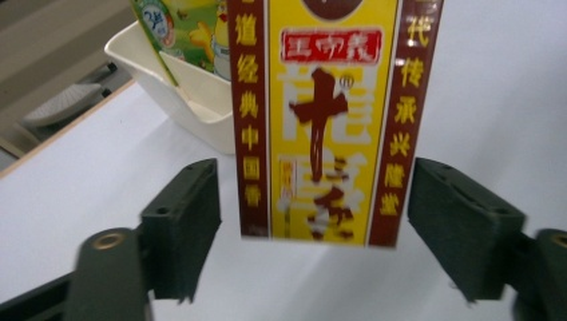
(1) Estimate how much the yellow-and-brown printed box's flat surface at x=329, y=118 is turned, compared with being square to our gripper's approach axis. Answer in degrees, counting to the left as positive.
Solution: 6
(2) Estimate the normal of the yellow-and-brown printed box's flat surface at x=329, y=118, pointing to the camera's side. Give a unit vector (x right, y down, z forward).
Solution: (-0.10, 0.26, -0.96)
